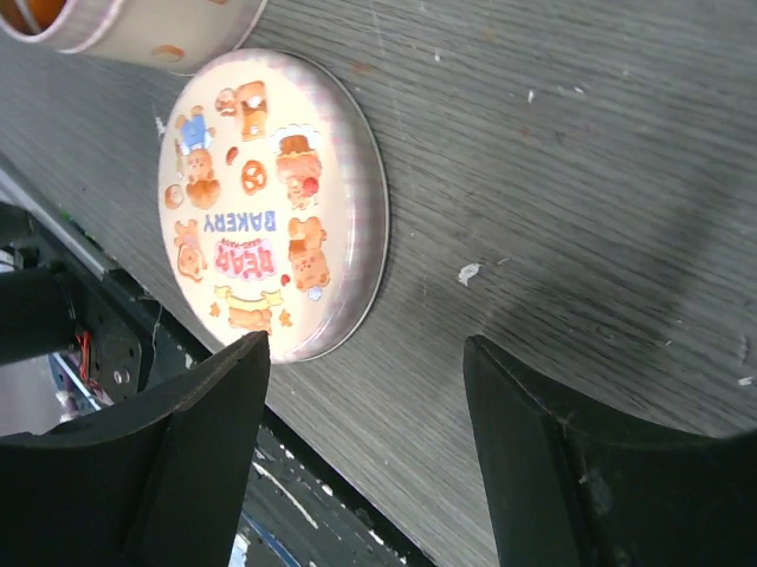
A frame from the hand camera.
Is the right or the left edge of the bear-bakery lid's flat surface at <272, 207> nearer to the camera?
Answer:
right
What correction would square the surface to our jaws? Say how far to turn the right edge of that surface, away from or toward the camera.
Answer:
turn it away from the camera by 36°
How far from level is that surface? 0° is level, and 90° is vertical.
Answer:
0°
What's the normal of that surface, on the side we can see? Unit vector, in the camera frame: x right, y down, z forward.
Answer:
(-0.58, 0.17, -0.80)
